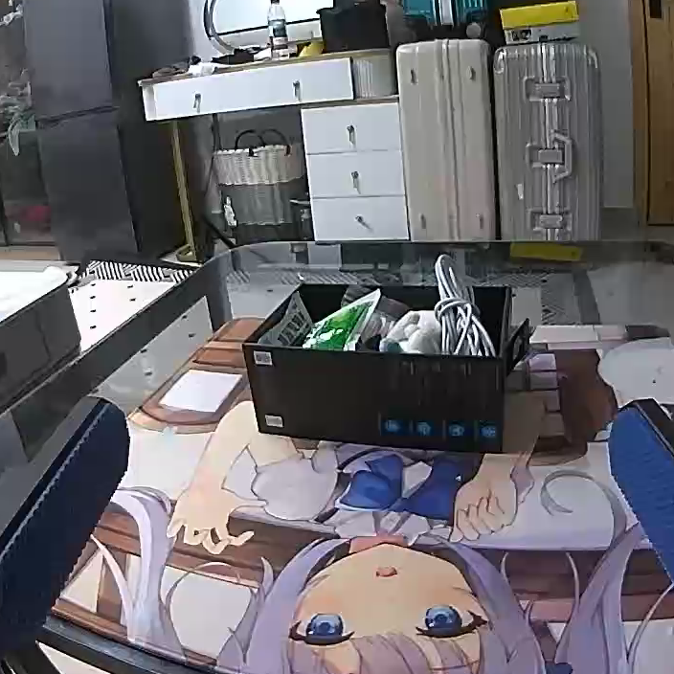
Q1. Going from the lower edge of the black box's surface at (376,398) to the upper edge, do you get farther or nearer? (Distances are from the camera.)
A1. Nearer.

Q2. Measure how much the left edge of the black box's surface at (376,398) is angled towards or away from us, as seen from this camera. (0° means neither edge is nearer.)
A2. Away from us by 16 degrees.

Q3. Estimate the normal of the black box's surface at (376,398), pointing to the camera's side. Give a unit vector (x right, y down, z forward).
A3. x=-0.29, y=0.44, z=-0.85

